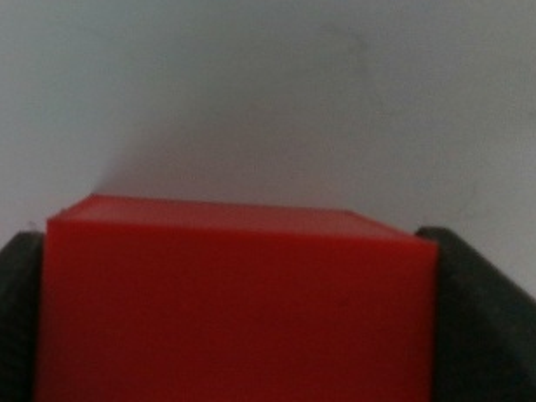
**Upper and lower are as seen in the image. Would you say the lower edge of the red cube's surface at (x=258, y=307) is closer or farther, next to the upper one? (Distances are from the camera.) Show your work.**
Normal (right, down, forward): x=0.18, y=0.07, z=-0.98
Result: farther

